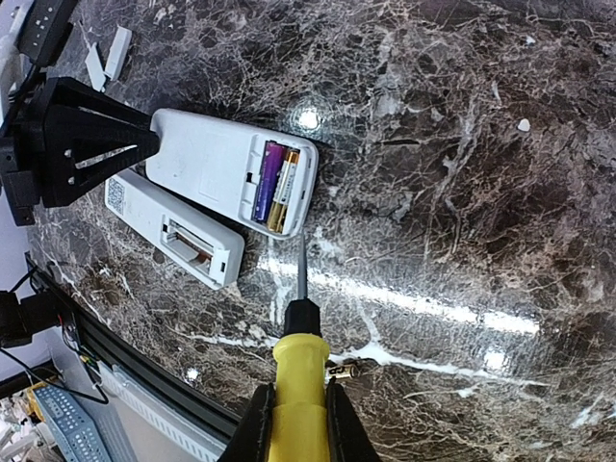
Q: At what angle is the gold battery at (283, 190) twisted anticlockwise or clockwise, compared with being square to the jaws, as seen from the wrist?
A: clockwise by 15°
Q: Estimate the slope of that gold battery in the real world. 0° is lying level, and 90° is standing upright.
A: 1°
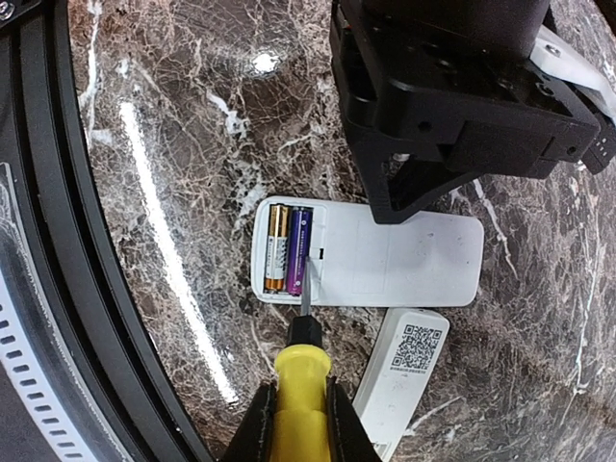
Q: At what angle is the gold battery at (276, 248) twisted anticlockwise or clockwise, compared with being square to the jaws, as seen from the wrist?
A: clockwise by 5°
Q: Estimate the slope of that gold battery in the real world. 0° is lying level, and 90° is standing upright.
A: 3°
